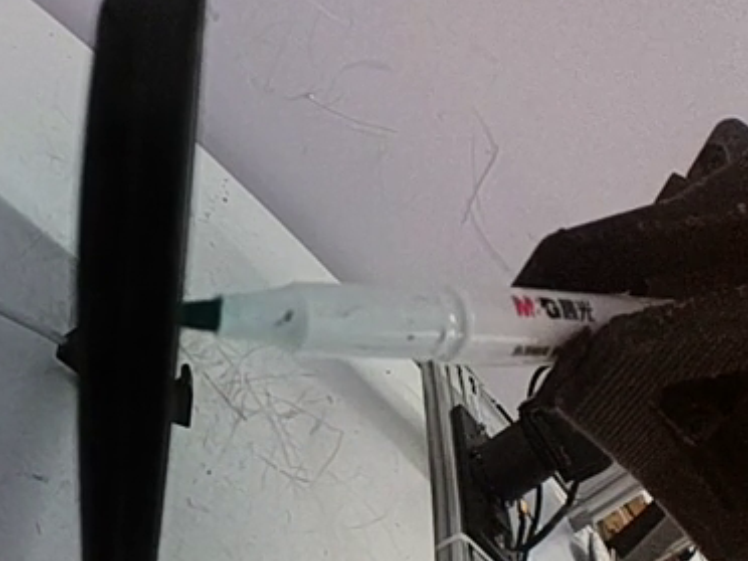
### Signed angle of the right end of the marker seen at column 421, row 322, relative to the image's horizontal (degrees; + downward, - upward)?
0

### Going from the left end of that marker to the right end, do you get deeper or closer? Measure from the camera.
deeper

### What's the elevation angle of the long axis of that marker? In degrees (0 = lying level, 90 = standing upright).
32 deg

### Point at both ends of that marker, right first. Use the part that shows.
column 662, row 323 and column 181, row 322

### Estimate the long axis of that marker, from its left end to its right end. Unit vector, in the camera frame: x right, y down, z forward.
x=0.89, y=0.02, z=0.46

